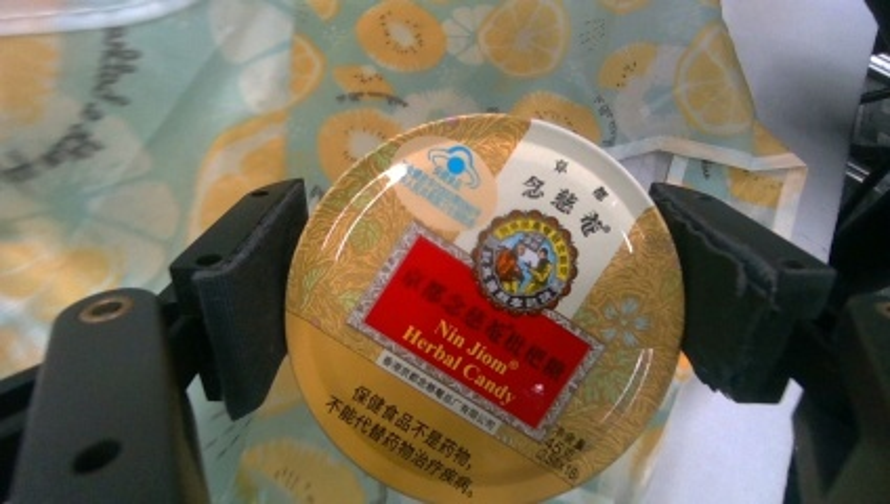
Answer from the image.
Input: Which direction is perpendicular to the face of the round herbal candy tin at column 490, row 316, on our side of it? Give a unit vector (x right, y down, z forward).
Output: (0.04, 0.04, -1.00)
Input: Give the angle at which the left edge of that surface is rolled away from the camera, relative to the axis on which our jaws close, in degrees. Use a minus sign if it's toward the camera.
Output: -2
